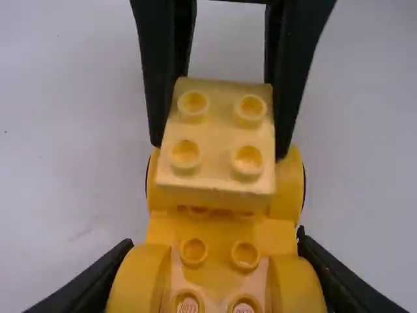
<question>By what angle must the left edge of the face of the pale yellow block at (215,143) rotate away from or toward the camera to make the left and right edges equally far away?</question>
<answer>0 degrees</answer>
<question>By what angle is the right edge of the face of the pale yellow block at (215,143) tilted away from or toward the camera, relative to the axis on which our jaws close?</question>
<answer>0 degrees</answer>
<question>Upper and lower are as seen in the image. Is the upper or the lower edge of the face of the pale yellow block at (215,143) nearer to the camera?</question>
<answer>the lower edge</answer>
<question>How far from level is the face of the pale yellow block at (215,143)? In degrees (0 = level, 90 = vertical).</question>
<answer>14 degrees</answer>
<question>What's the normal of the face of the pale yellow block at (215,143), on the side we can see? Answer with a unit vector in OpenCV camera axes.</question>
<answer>(-0.03, -0.41, -0.91)</answer>
